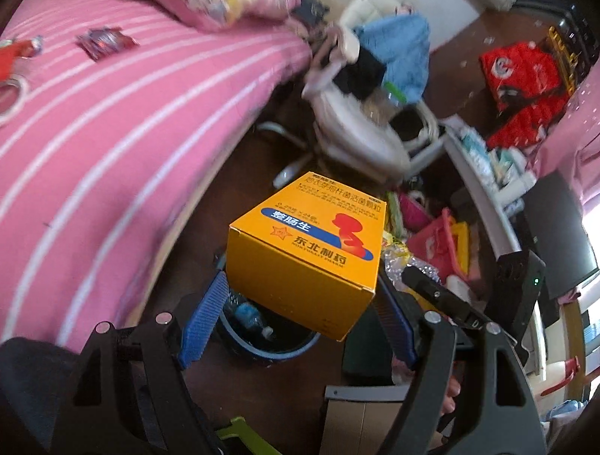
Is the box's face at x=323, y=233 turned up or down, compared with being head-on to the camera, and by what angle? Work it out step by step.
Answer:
Normal (right, down, forward): [0.23, -0.80, -0.55]
Result: 56 degrees up
